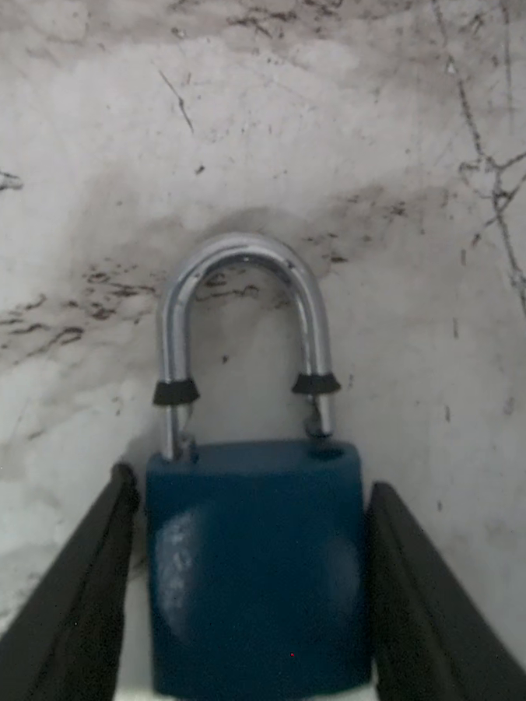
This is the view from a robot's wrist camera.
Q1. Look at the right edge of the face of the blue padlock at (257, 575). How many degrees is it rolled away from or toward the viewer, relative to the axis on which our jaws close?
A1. Away by 1°.

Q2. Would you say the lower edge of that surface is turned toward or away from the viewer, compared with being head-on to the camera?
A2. Away.

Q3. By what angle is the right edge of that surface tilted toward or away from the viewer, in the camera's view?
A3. Away by 2°.

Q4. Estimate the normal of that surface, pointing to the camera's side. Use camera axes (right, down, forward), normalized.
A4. [0.03, 0.11, -0.99]

